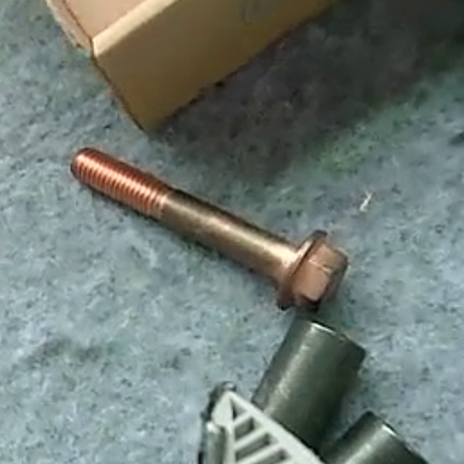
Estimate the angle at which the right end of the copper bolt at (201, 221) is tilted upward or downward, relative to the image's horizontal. 27 deg down
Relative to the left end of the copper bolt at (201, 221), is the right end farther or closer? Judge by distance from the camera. Closer
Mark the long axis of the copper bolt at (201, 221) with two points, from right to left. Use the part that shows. (335, 289) and (73, 156)
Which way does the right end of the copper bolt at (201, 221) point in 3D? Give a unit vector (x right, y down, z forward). [0.85, 0.45, -0.29]
